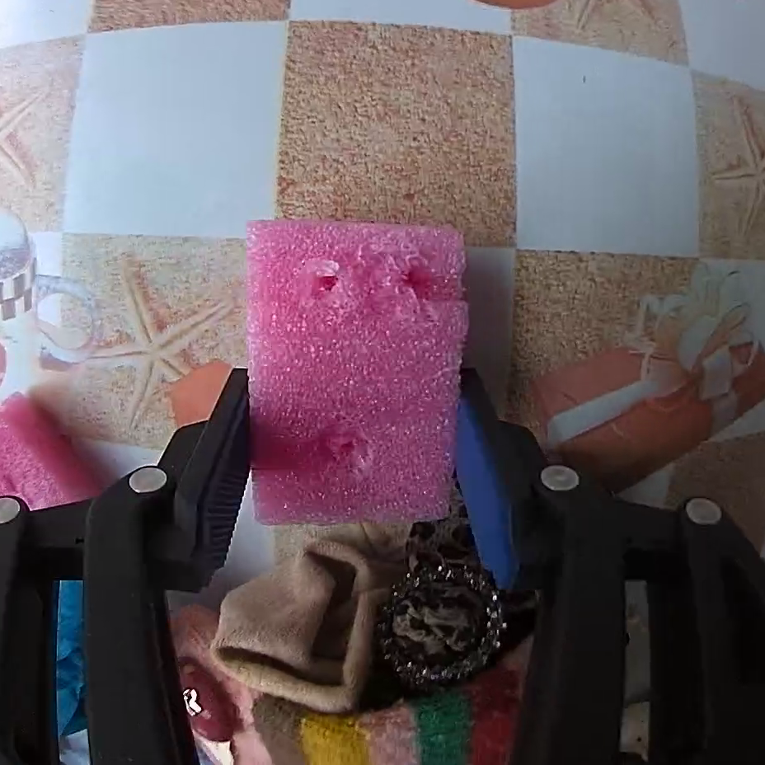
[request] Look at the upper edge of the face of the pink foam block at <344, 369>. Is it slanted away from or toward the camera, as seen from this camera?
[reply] Toward the camera
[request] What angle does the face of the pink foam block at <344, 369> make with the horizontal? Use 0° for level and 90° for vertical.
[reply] 2°
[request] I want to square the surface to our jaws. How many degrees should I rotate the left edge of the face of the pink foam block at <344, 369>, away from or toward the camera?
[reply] 0°
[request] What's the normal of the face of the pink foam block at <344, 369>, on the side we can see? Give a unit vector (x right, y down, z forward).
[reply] (0.07, 0.28, -0.96)
